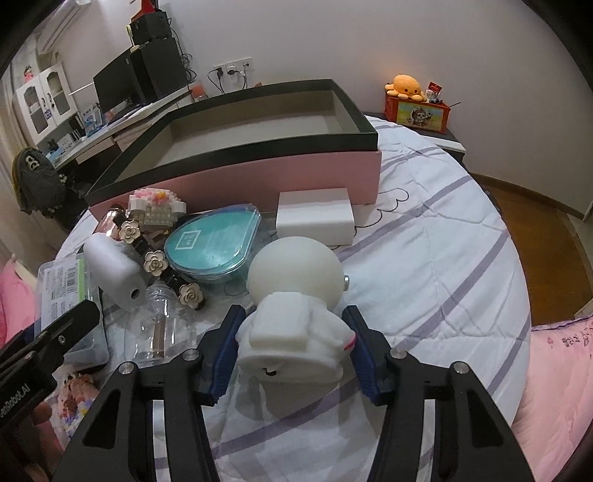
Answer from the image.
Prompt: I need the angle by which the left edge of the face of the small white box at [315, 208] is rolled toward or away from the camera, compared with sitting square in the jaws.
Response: 7° away

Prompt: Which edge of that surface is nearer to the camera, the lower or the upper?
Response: lower

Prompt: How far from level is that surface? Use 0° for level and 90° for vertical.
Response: 1°

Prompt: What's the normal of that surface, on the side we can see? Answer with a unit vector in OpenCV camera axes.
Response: (-0.11, -0.65, -0.75)

